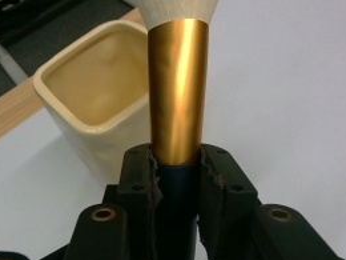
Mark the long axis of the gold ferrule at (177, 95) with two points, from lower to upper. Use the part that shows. (174, 165) and (180, 19)
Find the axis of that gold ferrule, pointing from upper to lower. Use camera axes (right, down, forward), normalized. x=-0.03, y=0.99, z=0.14
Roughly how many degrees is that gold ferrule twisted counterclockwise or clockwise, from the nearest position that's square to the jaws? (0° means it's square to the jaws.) 1° clockwise
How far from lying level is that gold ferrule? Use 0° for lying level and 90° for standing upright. 45°
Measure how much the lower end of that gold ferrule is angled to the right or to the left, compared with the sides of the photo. 2° to the left
